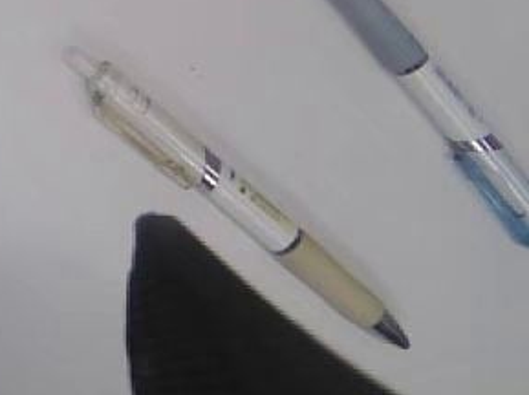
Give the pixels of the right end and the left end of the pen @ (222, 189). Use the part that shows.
(409, 346) and (64, 55)
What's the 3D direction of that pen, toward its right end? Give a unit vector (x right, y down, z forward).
[0.68, 0.60, 0.43]
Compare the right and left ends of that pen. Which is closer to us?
left
